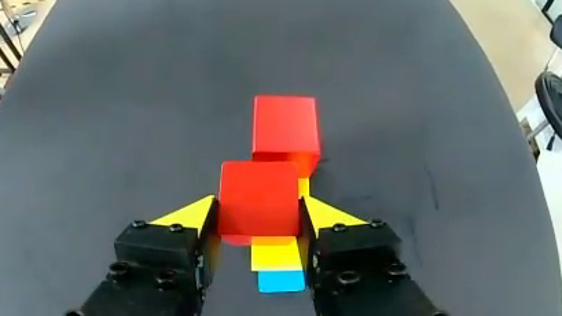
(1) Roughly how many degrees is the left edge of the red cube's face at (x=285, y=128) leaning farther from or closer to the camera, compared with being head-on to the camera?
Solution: Closer to the camera by 6 degrees
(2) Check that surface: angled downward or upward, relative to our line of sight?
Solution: Upward
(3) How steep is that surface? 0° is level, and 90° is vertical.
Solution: 1 degree
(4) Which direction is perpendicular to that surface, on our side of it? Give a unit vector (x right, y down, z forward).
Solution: (0.07, -0.40, -0.91)
